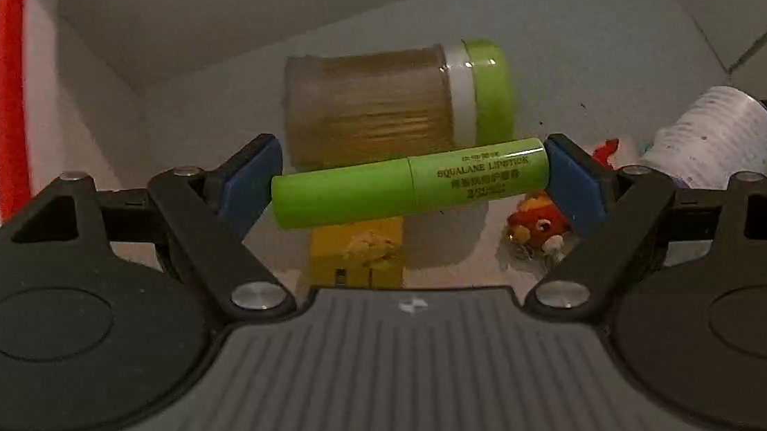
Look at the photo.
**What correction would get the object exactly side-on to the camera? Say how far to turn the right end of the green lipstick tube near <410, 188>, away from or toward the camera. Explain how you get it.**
Ends: right <549, 159>; left <270, 208>
Axis, left to right (right, down, forward): x=0.99, y=-0.17, z=0.01
Result: Turn it 4° toward the camera

